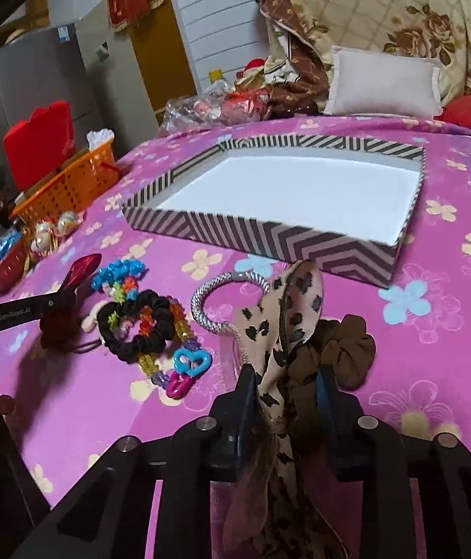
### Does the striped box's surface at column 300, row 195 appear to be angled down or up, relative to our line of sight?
Up

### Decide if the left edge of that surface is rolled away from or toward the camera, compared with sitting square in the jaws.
Away

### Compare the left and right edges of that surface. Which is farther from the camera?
Left

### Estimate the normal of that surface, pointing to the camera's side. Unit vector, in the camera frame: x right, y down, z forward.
x=-0.30, y=-0.69, z=-0.66

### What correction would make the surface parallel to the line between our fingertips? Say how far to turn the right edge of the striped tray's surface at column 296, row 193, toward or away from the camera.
Turn it away from the camera by 11°

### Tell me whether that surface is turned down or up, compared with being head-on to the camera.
Up

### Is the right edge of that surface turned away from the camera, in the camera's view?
No

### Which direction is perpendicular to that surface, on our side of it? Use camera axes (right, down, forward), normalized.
x=-0.30, y=-0.69, z=-0.66

